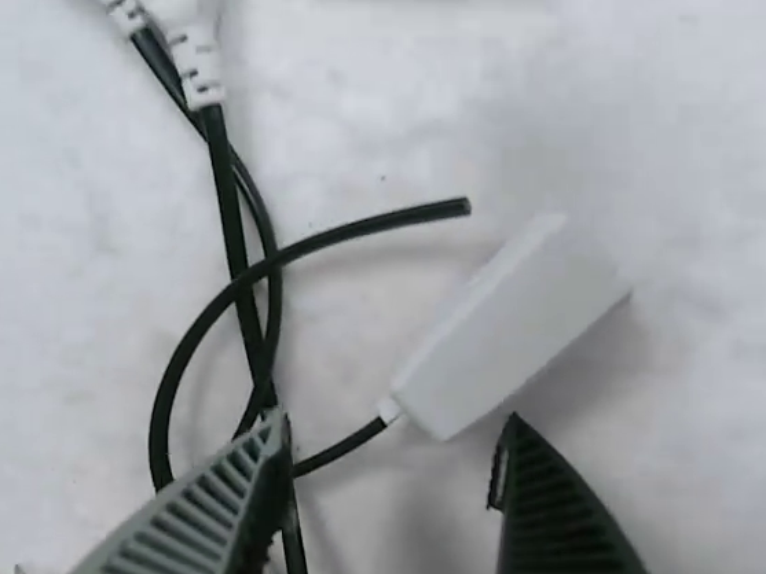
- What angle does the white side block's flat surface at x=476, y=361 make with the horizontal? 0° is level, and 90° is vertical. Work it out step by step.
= Normal (right, down, forward): x=-0.04, y=0.07, z=-1.00
Up: x=-0.15, y=0.15, z=-0.98
Result: 8 degrees
